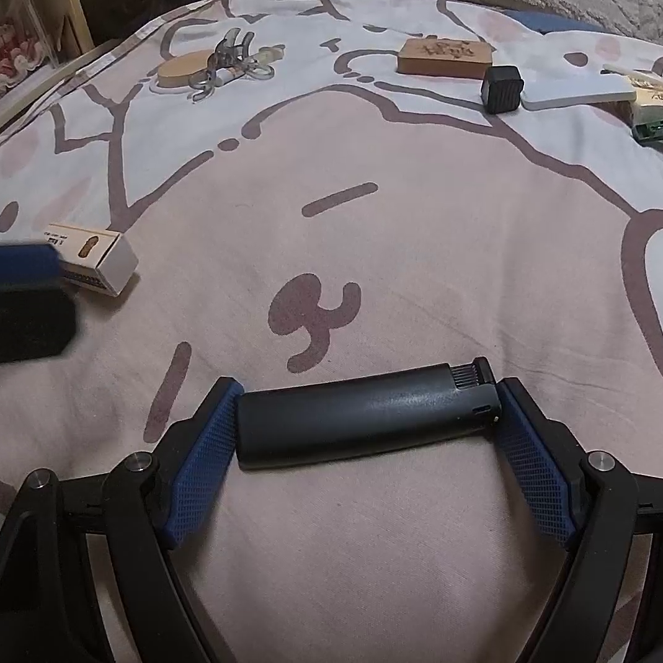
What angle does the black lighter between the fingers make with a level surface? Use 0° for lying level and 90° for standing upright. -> 1 degree.
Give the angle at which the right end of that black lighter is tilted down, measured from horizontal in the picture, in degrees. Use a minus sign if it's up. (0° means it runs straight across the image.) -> -10
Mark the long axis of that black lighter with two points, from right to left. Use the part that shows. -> (497, 389) and (233, 436)
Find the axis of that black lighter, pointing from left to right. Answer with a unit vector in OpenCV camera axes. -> [0.99, -0.16, -0.01]
